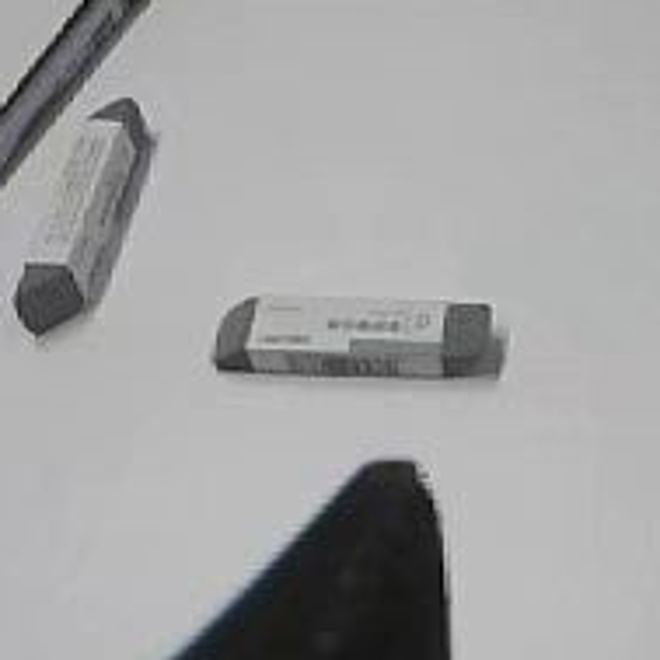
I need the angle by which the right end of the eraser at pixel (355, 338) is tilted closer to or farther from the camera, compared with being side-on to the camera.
19° closer

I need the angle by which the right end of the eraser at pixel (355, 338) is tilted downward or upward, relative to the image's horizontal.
1° down

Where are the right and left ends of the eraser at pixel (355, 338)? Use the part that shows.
(490, 341) and (215, 335)

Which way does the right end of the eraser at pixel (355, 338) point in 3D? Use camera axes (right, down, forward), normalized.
(0.94, 0.03, -0.34)

